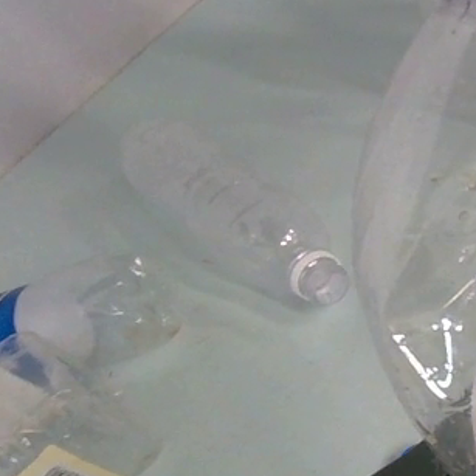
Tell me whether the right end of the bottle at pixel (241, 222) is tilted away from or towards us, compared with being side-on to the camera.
towards
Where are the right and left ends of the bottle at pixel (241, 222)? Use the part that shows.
(336, 303) and (131, 128)
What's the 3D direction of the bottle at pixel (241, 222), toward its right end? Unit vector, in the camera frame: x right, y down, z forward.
x=0.53, y=0.52, z=-0.67
